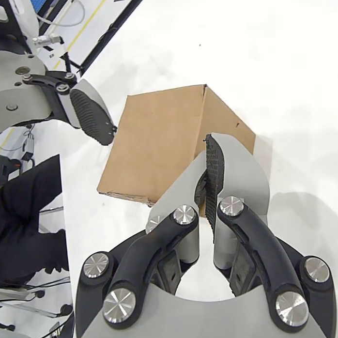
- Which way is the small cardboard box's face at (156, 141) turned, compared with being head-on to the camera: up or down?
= Up
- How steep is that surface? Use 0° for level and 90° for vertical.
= 1 deg
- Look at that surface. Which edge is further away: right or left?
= The left edge
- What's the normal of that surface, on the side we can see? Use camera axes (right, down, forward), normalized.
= [-0.70, -0.24, -0.67]
